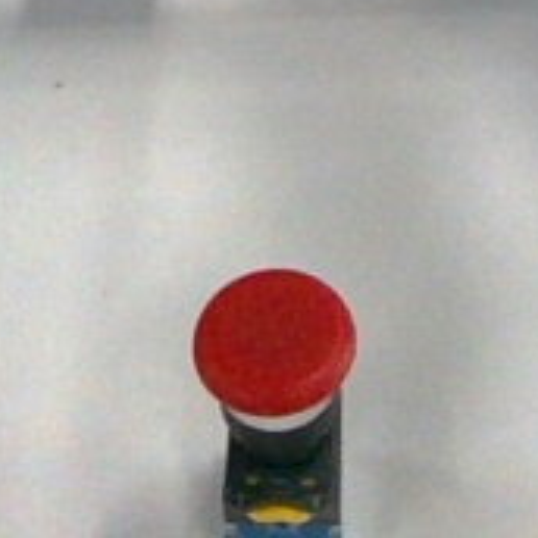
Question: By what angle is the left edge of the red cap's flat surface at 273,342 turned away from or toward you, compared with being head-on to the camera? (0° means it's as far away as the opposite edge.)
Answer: away from me by 2 degrees

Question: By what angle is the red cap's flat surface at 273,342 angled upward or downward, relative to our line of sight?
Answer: upward by 37 degrees

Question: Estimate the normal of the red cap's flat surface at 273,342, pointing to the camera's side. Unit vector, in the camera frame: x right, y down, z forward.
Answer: [-0.03, -0.64, -0.77]

